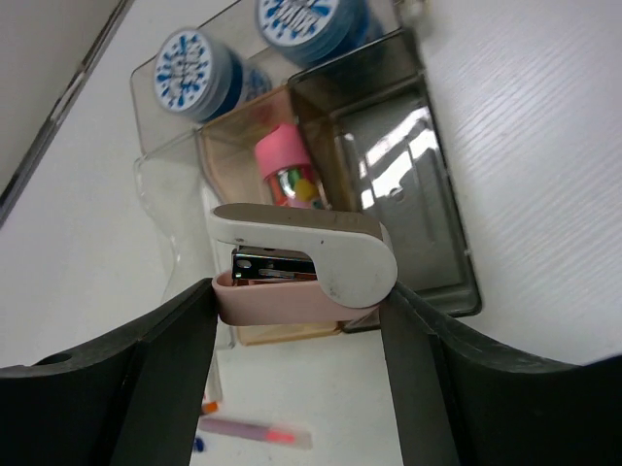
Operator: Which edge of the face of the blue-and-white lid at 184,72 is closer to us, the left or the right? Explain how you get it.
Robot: Normal (right, down, forward): x=-0.47, y=-0.01, z=-0.88
Result: right
